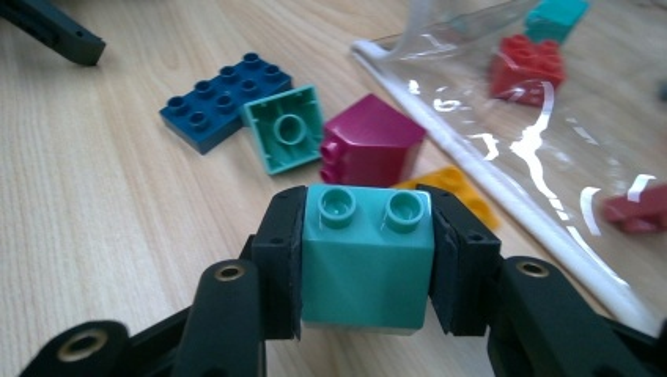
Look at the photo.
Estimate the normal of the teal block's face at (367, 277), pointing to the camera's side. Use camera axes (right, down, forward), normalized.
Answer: x=-0.06, y=0.14, z=-0.99
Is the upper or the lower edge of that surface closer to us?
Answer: The upper edge
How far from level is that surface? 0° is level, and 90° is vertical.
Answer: 43°
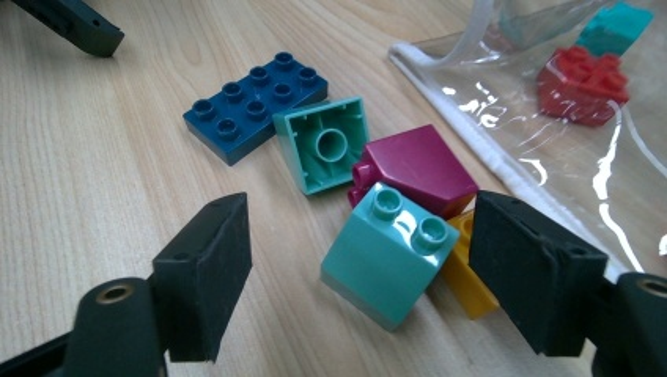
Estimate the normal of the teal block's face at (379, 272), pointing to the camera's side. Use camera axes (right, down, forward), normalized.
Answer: x=-0.37, y=0.21, z=-0.91
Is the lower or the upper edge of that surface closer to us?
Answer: The upper edge
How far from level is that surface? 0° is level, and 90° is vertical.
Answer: 51°
